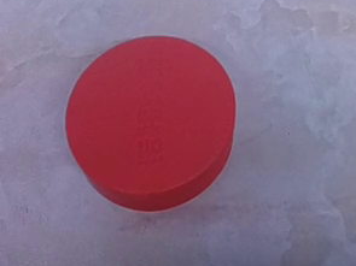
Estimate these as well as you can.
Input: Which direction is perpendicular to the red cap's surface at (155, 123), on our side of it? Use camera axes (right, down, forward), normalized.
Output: (-0.05, -0.43, -0.90)
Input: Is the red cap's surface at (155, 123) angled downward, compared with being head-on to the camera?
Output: No
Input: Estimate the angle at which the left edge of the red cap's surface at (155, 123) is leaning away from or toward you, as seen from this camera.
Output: Away by 7 degrees
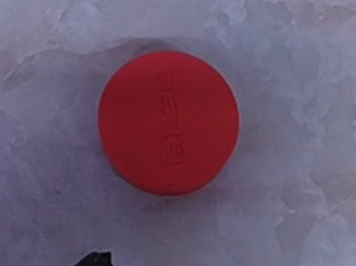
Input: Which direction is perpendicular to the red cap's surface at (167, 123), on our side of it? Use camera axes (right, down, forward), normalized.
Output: (0.06, -0.22, -0.97)
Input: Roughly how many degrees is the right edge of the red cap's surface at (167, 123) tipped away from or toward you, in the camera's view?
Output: Away by 3 degrees
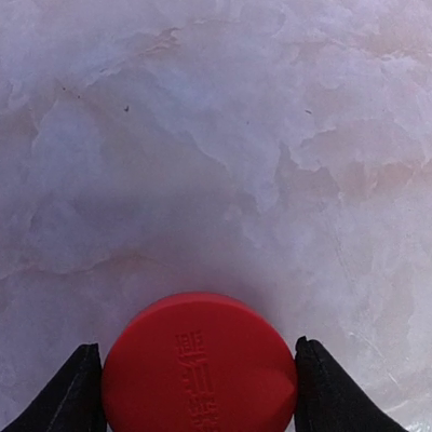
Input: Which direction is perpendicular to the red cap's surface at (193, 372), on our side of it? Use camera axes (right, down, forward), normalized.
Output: (0.08, -0.21, -0.97)
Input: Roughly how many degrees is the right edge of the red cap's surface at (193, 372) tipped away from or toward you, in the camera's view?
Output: Away by 2 degrees
